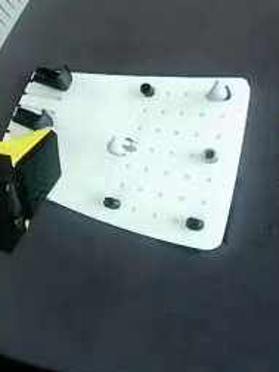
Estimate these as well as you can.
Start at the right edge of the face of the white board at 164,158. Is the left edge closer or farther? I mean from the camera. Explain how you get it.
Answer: Normal (right, down, forward): x=-0.46, y=-0.22, z=-0.86
Result: farther
